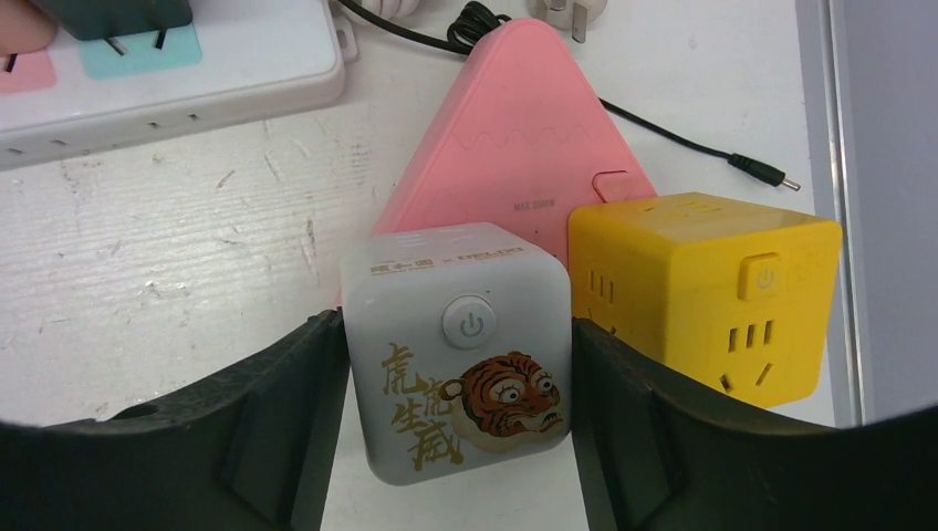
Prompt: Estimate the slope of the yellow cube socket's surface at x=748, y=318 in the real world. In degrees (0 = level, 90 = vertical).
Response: 11 deg

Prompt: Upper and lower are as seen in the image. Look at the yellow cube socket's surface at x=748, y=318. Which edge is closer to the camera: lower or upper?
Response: upper

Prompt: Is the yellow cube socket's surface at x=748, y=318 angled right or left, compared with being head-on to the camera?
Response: right

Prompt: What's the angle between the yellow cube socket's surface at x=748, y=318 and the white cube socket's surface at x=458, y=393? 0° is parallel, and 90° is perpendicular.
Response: 5 deg

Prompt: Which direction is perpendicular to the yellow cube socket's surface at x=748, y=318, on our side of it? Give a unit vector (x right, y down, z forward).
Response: x=0.24, y=0.23, z=-0.94

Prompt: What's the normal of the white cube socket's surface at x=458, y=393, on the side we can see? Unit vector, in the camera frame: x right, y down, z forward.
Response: x=0.22, y=0.15, z=-0.96

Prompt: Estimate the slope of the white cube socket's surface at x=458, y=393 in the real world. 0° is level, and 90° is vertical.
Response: 6 deg

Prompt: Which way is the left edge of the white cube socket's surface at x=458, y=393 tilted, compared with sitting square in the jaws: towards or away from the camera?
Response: towards

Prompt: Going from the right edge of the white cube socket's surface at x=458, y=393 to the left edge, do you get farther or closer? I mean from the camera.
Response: closer

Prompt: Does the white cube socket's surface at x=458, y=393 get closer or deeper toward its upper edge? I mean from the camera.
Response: closer

